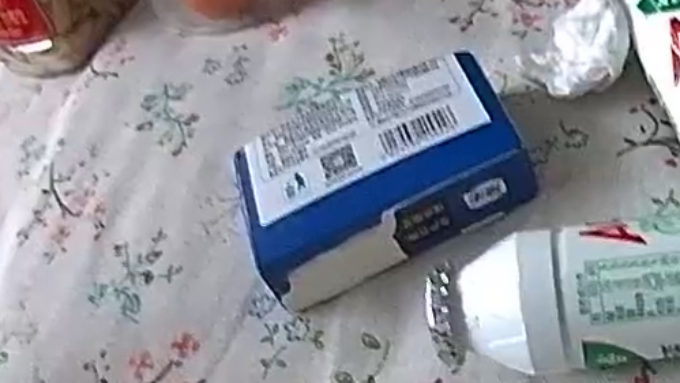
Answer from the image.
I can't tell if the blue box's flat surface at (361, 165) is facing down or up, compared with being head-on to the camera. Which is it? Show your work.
Normal (right, down, forward): (-0.32, -0.66, -0.68)
Result: up
